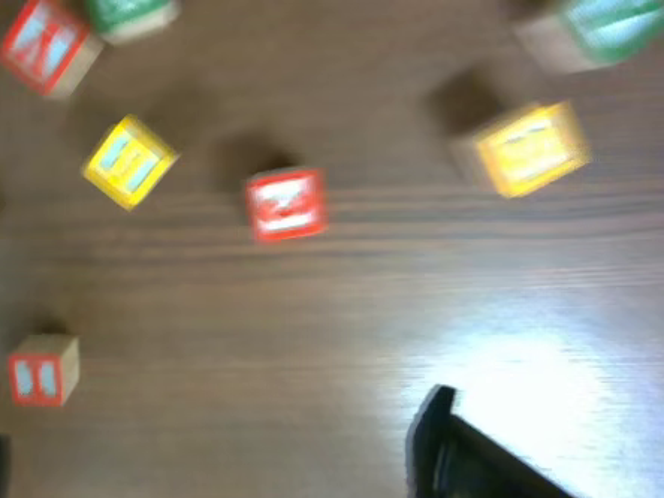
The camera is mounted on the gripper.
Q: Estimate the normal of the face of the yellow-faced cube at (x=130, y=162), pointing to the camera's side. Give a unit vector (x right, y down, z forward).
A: [0.18, 0.24, -0.95]
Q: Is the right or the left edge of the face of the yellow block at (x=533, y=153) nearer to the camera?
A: Left
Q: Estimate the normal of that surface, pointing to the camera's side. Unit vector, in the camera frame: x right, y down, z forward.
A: [0.16, 0.23, -0.96]
